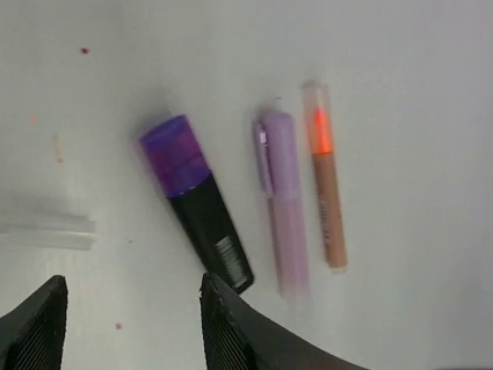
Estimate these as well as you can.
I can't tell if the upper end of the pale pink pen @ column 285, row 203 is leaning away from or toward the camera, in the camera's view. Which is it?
toward

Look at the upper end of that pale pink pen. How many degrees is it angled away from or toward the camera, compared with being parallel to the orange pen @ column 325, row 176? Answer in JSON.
{"direction": "toward", "degrees": 2}

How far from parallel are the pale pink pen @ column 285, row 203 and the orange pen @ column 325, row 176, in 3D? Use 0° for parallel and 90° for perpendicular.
2°

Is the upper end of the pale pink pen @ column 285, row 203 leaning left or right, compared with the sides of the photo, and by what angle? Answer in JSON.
{"direction": "left", "degrees": 8}

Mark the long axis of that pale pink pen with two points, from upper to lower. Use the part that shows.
column 271, row 110 and column 298, row 297

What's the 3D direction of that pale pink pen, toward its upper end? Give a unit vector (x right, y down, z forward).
[-0.17, -0.94, -0.30]

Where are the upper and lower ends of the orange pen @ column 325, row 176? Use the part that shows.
column 313, row 81 and column 337, row 270

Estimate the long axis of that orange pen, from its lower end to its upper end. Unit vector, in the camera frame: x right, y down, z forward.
[-0.18, -0.95, -0.26]

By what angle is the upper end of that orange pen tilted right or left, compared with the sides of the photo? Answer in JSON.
{"direction": "left", "degrees": 7}

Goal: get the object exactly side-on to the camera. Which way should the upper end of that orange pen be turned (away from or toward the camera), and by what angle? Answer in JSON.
{"turn": "away", "degrees": 16}

